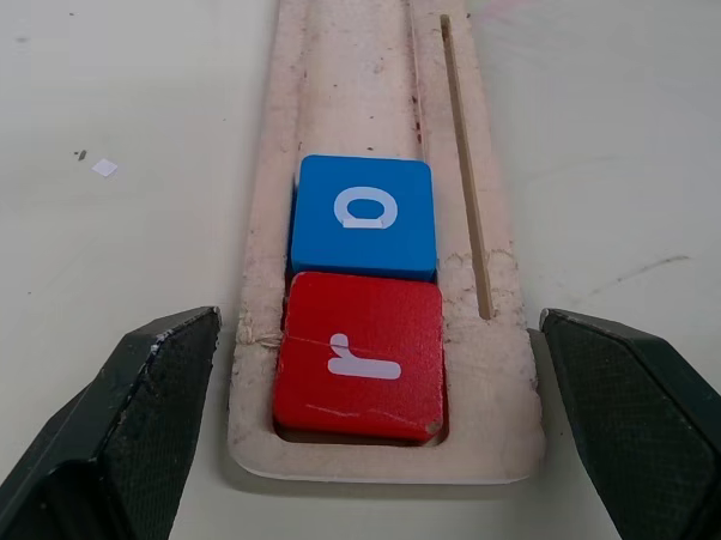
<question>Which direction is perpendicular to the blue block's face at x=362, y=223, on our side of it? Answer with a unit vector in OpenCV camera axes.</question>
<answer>(0.07, -0.50, -0.87)</answer>
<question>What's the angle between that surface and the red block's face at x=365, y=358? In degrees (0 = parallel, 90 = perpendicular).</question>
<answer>2°</answer>
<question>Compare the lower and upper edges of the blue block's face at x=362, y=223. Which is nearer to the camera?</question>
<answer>the lower edge</answer>
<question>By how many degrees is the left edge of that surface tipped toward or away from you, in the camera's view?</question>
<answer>toward me by 5°</answer>
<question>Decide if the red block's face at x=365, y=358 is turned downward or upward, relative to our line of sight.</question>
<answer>upward</answer>
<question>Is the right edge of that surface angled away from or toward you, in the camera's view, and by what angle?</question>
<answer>away from me by 7°</answer>
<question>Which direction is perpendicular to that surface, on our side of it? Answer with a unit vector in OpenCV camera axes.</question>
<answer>(0.10, -0.50, -0.86)</answer>
